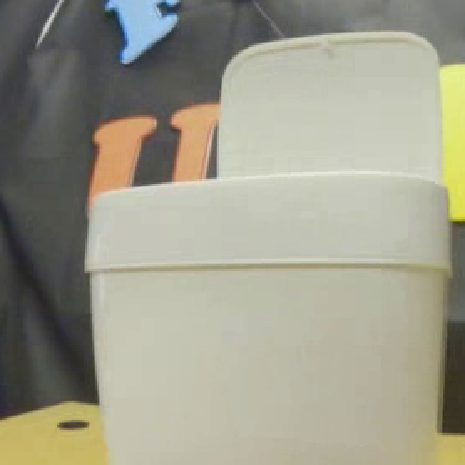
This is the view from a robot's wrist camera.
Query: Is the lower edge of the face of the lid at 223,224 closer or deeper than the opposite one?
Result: closer
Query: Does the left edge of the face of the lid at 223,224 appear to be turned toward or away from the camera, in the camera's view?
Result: away
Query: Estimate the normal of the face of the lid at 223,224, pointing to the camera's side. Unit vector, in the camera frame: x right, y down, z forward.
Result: (-0.38, -0.14, -0.92)
